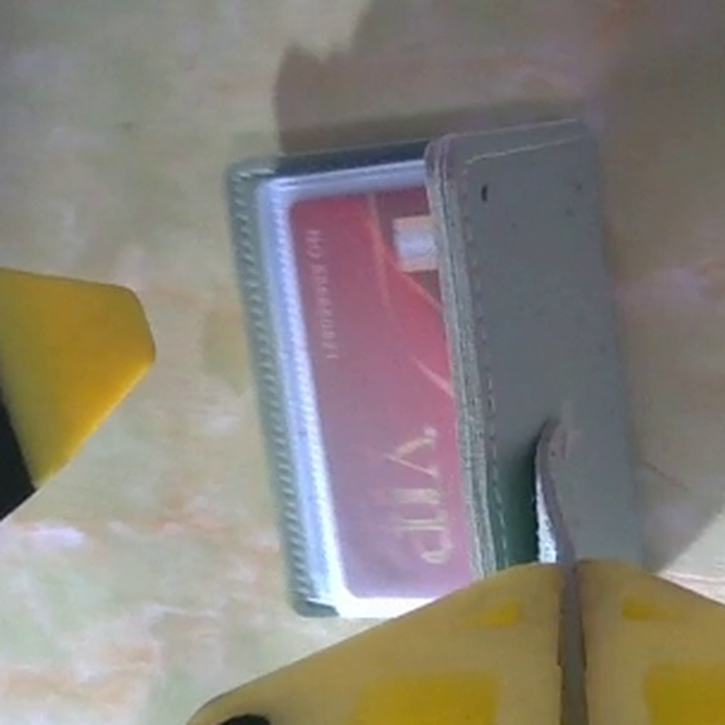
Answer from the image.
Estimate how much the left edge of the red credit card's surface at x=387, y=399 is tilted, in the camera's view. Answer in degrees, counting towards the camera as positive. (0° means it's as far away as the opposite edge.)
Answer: -30
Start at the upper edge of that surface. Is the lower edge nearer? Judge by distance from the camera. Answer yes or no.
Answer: No
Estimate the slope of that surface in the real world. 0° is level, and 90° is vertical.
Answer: 5 deg
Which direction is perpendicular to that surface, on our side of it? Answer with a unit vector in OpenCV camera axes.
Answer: [-0.49, 0.30, -0.82]
